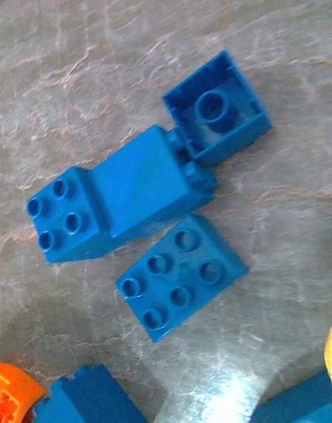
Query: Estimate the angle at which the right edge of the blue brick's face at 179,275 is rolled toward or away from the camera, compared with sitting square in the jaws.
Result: 27 degrees toward the camera
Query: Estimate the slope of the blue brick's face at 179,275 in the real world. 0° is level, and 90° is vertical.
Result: 1 degree
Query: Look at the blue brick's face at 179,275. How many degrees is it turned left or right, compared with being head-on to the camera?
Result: 23 degrees left
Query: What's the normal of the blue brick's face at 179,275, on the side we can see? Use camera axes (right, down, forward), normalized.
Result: (-0.43, -0.07, -0.90)
